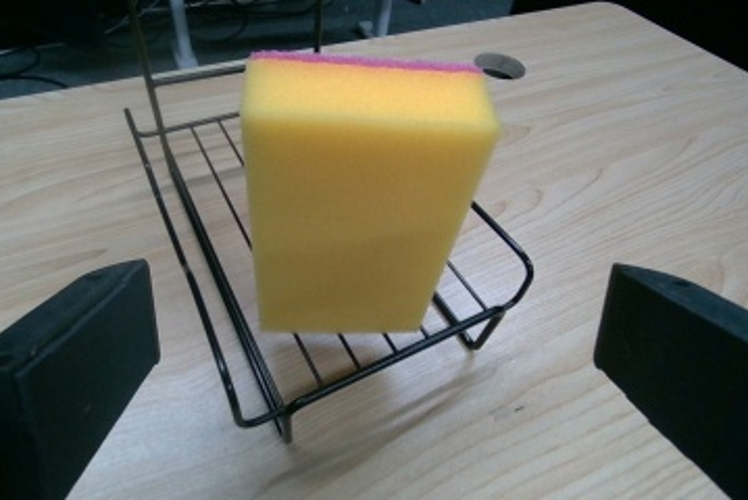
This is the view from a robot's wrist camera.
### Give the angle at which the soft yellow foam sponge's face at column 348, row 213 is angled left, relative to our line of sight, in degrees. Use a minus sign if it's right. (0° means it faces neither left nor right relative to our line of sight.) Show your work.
Normal (right, down, forward): [0.11, 0.75, -0.65]
Result: -6

